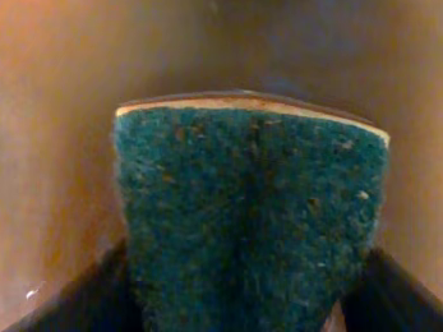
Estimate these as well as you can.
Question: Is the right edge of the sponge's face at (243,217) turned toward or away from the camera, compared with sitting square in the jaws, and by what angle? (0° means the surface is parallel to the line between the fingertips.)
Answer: Toward by 1 deg.

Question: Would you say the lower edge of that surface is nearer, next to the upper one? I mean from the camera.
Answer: No.

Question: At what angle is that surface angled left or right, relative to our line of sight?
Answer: Left by 2 deg.

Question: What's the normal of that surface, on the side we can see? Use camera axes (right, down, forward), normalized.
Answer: (-0.08, 0.18, -0.98)

